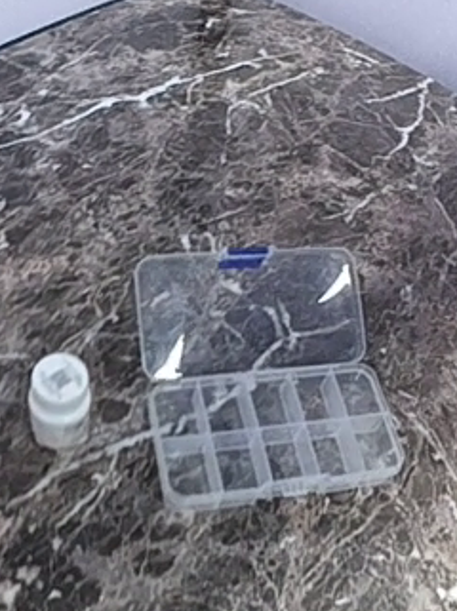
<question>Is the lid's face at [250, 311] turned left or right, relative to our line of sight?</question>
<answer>Right.</answer>
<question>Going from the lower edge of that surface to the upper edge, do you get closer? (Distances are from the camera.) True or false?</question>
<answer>False.</answer>
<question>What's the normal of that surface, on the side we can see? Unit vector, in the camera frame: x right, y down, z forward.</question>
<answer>[0.18, -0.63, -0.75]</answer>
